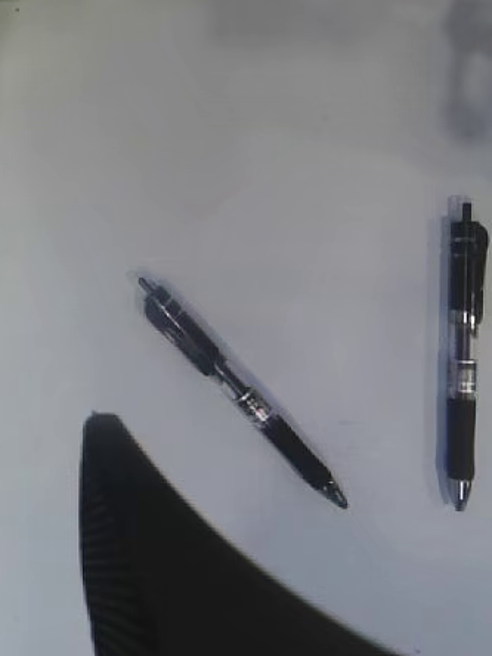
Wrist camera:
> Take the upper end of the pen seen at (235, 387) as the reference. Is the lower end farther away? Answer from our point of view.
yep
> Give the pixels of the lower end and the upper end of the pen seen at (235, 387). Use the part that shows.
(346, 507) and (137, 281)
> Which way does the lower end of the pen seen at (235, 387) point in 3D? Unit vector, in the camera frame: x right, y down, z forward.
(0.64, 0.73, 0.24)
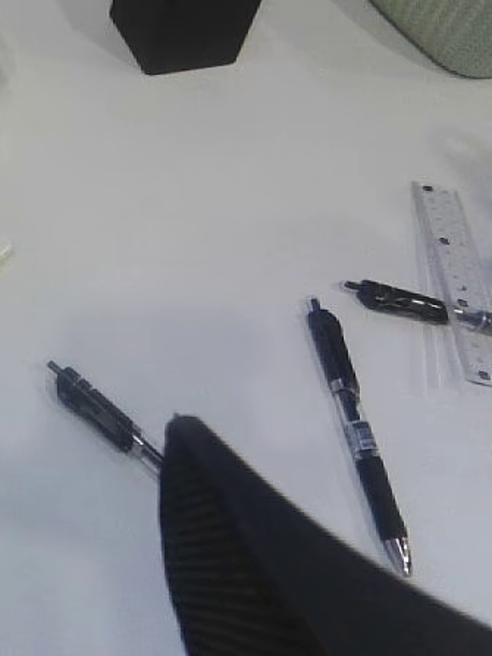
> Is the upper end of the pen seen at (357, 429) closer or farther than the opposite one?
farther
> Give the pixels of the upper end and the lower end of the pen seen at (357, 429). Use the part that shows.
(314, 297) and (405, 576)
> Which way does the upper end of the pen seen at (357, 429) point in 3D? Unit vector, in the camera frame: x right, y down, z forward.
(-0.20, -0.87, 0.46)
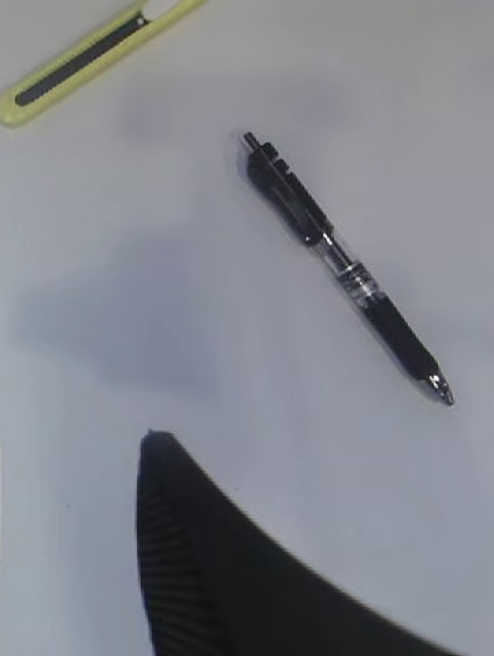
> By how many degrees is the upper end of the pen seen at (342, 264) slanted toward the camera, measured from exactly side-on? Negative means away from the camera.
6
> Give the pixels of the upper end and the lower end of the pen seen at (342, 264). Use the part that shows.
(242, 137) and (453, 403)
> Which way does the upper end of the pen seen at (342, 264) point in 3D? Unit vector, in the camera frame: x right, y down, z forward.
(-0.59, -0.80, -0.10)
